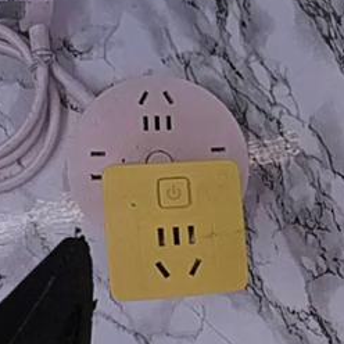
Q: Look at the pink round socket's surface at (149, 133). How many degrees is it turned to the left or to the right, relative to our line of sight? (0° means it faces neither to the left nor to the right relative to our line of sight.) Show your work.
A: Normal (right, down, forward): (0.11, -0.06, -0.99)
Result: to the right by 4 deg
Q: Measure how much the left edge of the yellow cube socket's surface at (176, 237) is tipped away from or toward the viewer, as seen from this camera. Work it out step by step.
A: Normal (right, down, forward): (0.10, -0.02, -0.99)
Result: toward the viewer by 6 deg
